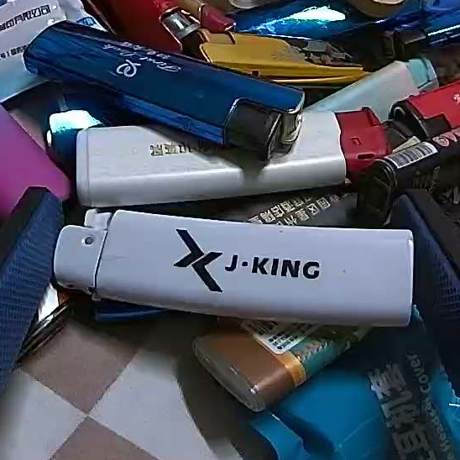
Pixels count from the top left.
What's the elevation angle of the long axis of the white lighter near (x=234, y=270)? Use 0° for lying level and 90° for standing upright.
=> 17 deg.
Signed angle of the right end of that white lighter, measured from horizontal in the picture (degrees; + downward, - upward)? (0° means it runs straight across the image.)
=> 5
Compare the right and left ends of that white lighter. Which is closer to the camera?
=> The right end.
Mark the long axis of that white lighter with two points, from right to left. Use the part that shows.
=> (x=413, y=278) and (x=56, y=244)
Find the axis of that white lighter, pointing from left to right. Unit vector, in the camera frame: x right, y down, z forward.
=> (0.98, 0.09, -0.15)
